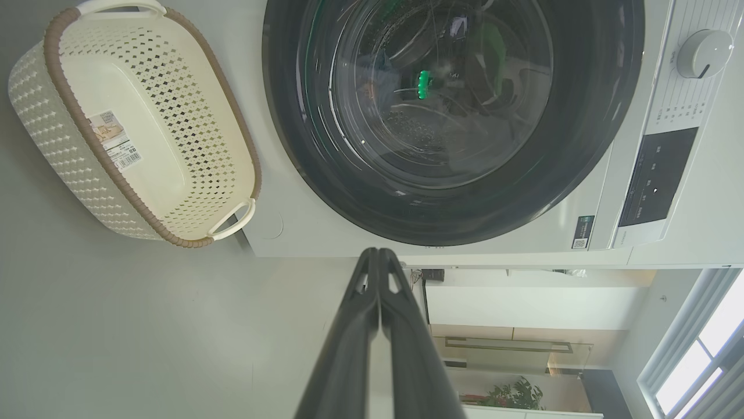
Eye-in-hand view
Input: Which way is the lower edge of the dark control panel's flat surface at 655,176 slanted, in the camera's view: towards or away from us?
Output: away
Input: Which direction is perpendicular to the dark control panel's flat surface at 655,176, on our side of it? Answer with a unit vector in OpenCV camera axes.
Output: (-0.13, 0.52, -0.84)
